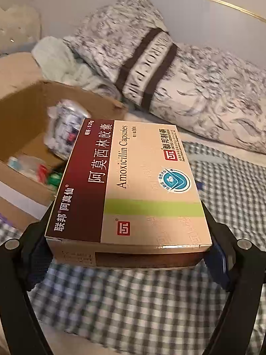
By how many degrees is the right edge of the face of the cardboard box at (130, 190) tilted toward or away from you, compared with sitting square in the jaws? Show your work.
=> Normal (right, down, forward): [0.11, -0.71, -0.70]
Line between the fingertips: [1.00, 0.00, 0.04]
Result: 5° away from me
